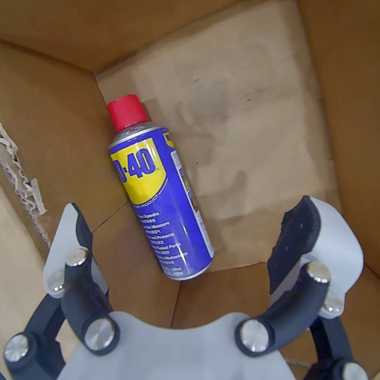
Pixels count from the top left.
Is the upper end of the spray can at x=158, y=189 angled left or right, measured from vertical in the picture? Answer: Left.
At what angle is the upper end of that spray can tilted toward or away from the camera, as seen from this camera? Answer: 8° toward the camera.
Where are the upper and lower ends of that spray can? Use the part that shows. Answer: x=120, y=97 and x=195, y=276
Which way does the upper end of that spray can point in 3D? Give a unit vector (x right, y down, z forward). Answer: x=-0.36, y=-0.92, z=-0.17
